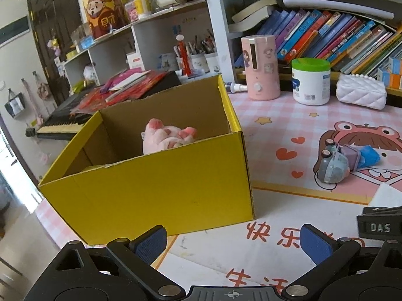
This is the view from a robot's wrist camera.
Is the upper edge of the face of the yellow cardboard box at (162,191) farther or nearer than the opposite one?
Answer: Nearer.
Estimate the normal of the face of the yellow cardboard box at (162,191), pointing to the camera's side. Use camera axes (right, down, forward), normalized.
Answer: (0.02, 0.55, -0.84)
